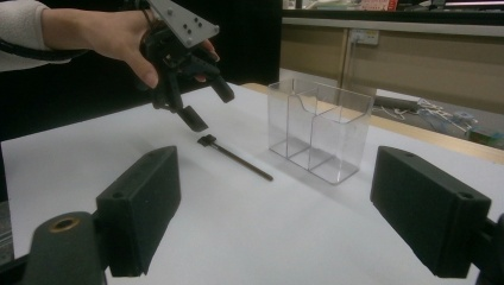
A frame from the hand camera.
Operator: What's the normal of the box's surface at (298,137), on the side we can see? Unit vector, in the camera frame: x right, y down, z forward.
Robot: x=-0.78, y=0.35, z=-0.52
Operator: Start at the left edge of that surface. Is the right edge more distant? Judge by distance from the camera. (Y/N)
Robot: N
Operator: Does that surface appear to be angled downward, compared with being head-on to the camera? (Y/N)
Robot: Y
